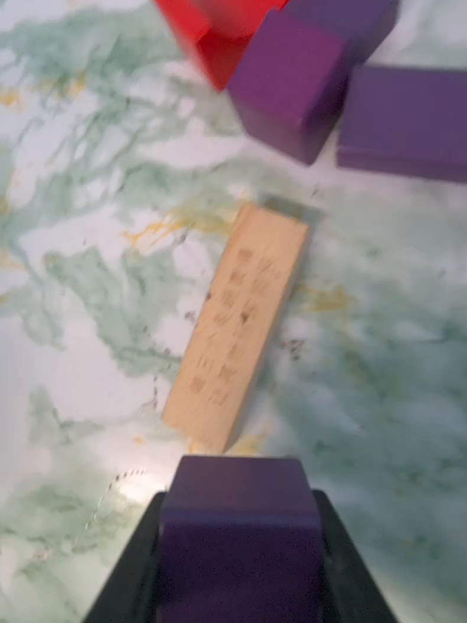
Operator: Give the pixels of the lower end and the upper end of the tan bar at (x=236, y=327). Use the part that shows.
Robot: (x=188, y=451) and (x=282, y=207)
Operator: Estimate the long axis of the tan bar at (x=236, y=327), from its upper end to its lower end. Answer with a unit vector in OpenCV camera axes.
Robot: x=-0.39, y=0.92, z=0.01
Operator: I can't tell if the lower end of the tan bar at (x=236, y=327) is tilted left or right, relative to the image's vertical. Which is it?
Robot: Left
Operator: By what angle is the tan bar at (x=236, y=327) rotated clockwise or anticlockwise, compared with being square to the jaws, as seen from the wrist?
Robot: 25 degrees clockwise
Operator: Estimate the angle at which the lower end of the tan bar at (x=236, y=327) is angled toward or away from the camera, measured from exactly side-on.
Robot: 2 degrees away
